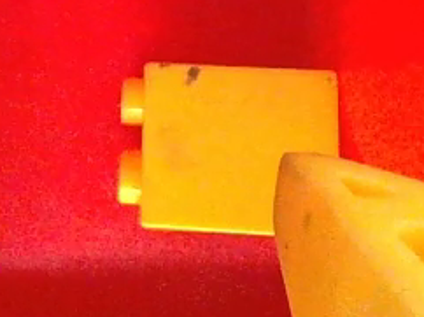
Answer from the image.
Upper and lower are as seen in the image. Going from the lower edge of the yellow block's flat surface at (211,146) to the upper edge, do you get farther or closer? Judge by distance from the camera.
closer
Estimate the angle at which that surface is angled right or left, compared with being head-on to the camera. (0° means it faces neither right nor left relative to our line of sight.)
right by 2 degrees
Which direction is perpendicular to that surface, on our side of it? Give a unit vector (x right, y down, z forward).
(0.03, 0.25, -0.97)
